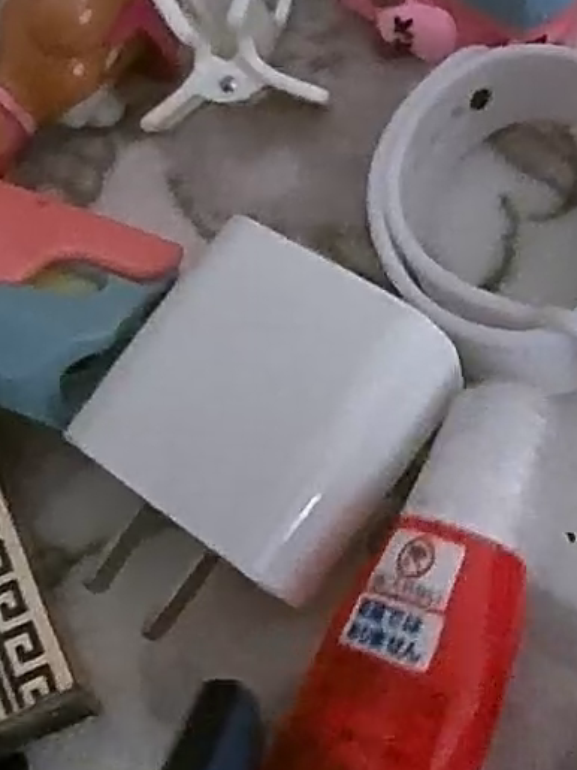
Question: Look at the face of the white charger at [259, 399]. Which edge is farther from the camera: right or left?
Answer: left

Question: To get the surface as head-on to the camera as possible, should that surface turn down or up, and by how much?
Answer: turn it 21° down

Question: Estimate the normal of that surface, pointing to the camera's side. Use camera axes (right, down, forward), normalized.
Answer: x=-0.24, y=-0.37, z=-0.90

